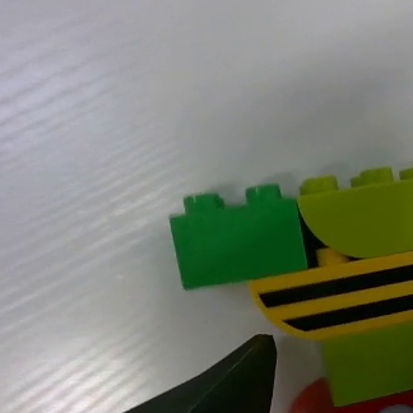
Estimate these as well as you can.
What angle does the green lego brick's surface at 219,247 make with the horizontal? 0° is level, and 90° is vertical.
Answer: 4°.
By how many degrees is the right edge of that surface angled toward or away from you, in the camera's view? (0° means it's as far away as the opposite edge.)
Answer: Toward me by 9°.
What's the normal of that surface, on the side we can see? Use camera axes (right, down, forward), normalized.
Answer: (-0.18, -0.09, -0.98)
